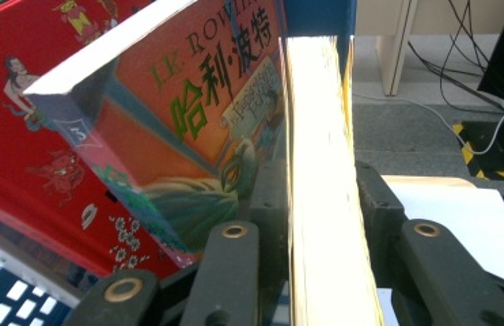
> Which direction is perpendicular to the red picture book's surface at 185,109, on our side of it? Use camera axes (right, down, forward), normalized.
x=0.90, y=0.10, z=-0.42
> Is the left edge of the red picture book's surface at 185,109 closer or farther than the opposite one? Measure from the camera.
closer
